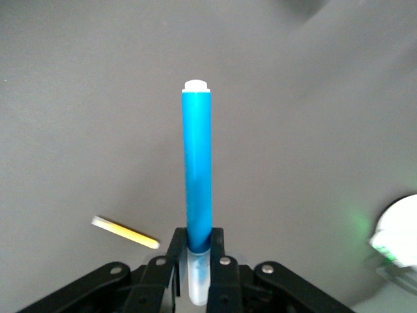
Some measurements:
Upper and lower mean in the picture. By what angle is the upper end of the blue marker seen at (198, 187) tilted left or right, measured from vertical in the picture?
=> left by 1°
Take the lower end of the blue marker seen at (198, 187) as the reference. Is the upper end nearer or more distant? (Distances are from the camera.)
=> nearer
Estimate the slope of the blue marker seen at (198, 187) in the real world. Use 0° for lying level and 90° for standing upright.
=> 8°
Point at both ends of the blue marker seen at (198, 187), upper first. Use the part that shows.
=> (197, 79) and (199, 304)
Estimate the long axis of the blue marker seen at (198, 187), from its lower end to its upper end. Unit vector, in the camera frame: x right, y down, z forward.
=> (0.00, -0.97, -0.26)
